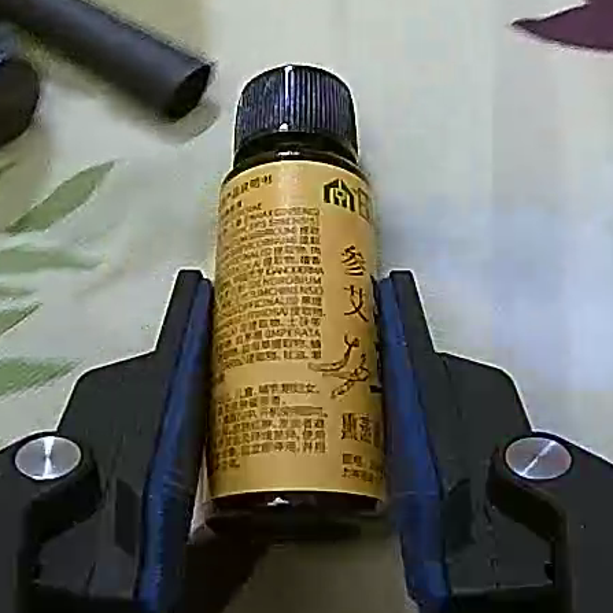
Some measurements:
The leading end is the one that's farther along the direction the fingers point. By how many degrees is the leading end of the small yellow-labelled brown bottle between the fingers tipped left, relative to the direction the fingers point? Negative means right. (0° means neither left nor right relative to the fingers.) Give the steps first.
Ends: upper (x=292, y=66); lower (x=291, y=532)
Axis, lower to upper (right, down, forward): [-0.01, -0.91, 0.42]
Fingers: [-0.01, -0.49, 0.87]
Result: 0
